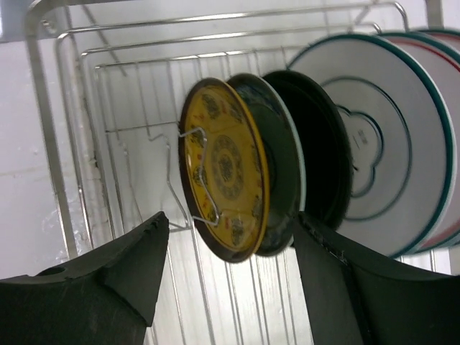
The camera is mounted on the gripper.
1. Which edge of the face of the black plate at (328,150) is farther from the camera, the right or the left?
left
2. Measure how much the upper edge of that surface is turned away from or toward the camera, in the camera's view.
5 degrees toward
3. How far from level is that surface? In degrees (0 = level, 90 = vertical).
56 degrees
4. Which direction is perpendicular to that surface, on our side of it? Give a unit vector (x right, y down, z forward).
[-0.75, 0.14, -0.65]
